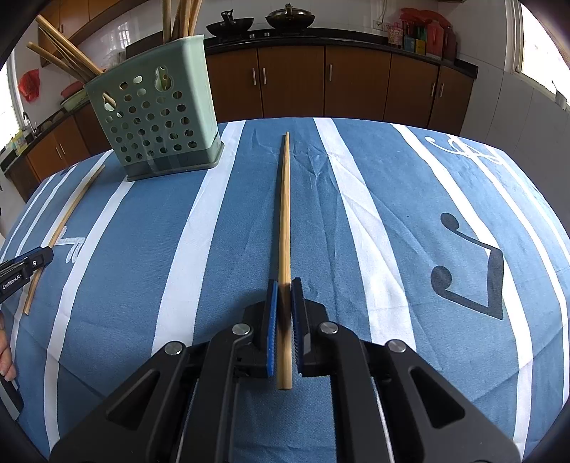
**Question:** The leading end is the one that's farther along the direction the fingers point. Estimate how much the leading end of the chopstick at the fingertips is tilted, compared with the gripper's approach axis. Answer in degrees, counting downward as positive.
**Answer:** -32

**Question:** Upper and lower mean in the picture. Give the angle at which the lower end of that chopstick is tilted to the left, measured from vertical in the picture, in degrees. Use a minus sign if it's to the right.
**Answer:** 1

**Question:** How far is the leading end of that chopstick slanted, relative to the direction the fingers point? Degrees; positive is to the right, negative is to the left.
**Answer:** 1

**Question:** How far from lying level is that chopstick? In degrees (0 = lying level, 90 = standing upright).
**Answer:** 4°.

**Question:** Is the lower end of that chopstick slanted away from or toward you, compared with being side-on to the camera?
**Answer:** Toward.

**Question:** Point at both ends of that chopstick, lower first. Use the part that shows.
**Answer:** (x=283, y=389) and (x=286, y=131)

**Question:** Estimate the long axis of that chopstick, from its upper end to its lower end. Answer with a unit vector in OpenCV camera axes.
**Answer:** [-0.01, 0.72, -0.69]

